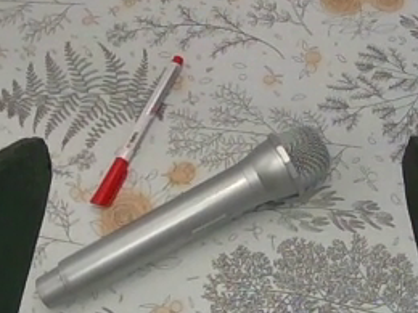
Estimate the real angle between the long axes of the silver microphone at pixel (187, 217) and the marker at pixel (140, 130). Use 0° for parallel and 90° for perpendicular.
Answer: 41 deg
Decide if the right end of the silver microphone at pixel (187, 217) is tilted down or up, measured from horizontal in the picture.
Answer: up
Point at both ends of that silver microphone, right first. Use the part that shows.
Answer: (326, 145) and (38, 294)
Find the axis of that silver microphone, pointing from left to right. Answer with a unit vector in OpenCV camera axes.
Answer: [0.89, -0.45, -0.06]
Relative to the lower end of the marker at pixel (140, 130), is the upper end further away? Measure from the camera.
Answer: yep
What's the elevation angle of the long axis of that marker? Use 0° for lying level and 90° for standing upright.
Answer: 2 deg
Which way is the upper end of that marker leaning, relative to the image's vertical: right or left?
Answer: right
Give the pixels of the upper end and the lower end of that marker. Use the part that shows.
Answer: (180, 56) and (98, 207)
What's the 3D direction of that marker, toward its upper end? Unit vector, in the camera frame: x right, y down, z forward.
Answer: [0.42, -0.87, 0.27]
